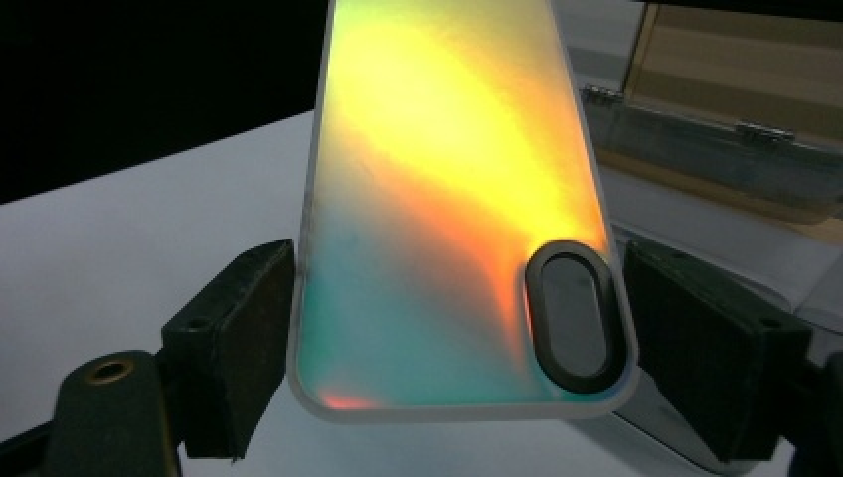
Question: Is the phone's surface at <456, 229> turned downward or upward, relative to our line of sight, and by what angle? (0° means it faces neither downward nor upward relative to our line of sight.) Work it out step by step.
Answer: Normal (right, down, forward): (-0.01, -0.34, -0.94)
Result: 21 degrees upward

